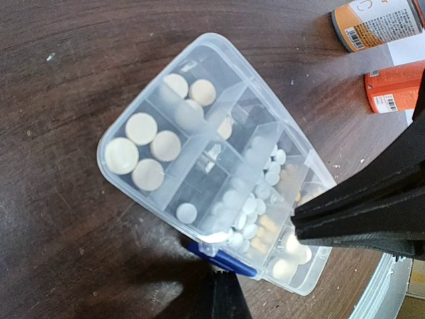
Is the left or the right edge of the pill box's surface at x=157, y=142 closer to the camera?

The left edge.

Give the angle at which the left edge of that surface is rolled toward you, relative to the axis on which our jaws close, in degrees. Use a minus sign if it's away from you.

30

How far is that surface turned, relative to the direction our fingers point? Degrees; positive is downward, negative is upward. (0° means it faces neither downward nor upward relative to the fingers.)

-25

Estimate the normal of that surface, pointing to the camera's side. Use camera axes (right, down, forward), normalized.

(0.47, -0.04, -0.88)

